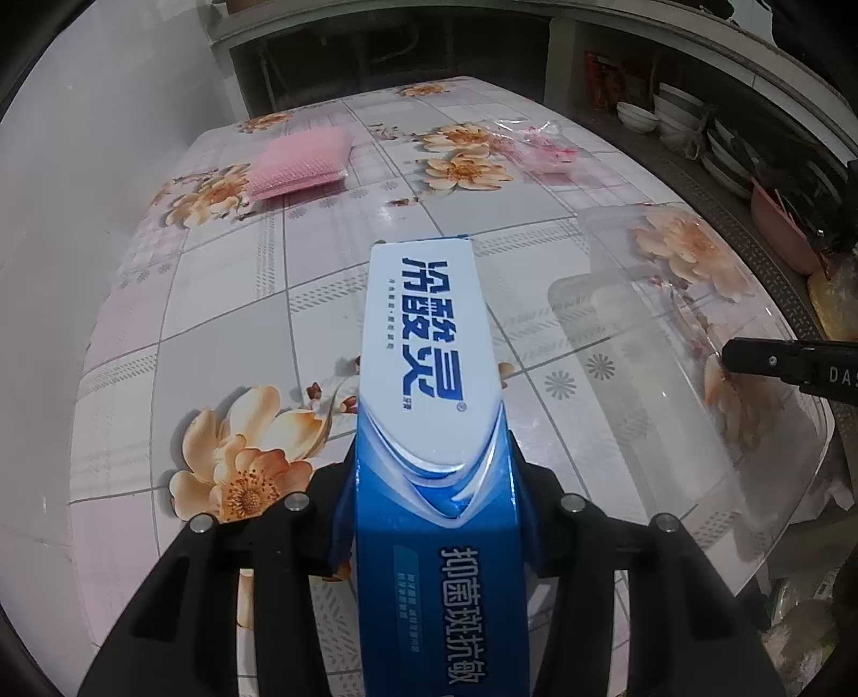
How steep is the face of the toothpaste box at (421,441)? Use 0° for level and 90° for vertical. 2°
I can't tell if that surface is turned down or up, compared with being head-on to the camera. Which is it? up
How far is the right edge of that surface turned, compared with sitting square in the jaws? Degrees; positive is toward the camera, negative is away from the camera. 2
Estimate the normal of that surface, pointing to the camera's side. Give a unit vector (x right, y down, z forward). (-0.01, -0.54, -0.84)
